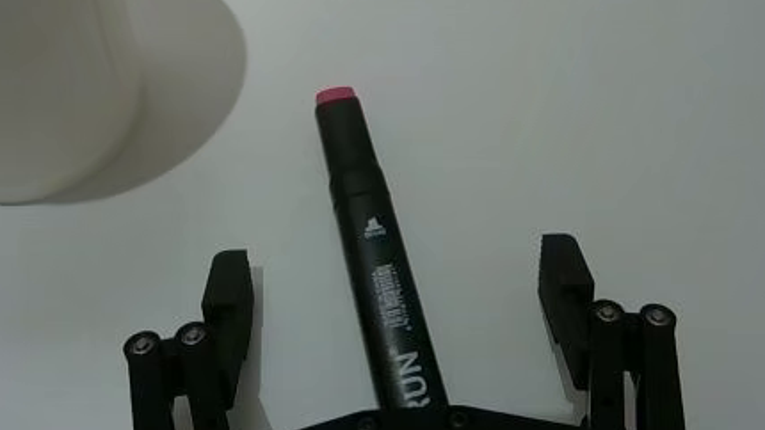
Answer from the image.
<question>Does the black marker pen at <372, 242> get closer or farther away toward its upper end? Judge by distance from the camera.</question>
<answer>farther away</answer>
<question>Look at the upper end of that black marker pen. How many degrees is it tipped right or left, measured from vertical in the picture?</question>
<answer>14° left</answer>
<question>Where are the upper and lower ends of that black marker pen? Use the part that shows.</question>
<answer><333, 87> and <415, 413></answer>
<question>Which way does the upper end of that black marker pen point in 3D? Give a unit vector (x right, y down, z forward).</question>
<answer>(-0.23, -0.85, 0.46)</answer>
